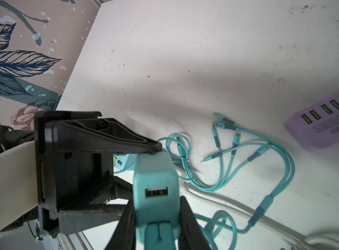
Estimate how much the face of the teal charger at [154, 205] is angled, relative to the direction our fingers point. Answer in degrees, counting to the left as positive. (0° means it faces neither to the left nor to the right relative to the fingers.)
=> -5
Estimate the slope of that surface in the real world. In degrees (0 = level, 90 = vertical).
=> 39°.
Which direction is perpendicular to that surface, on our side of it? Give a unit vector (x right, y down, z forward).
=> [0.17, 0.03, -0.98]
